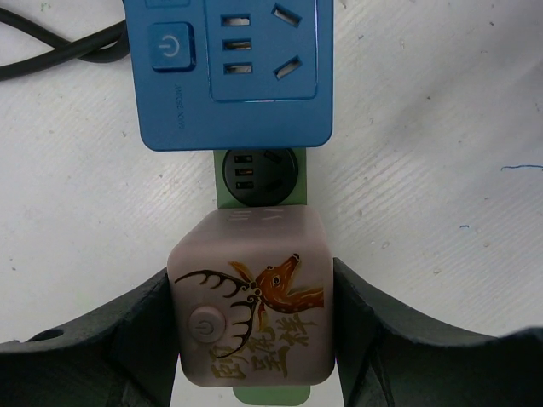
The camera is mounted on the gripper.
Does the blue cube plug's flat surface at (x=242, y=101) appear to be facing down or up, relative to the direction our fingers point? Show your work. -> Normal (right, down, forward): (-0.05, 0.23, -0.97)
Fingers: (0.01, -0.74, 0.67)
Result: up
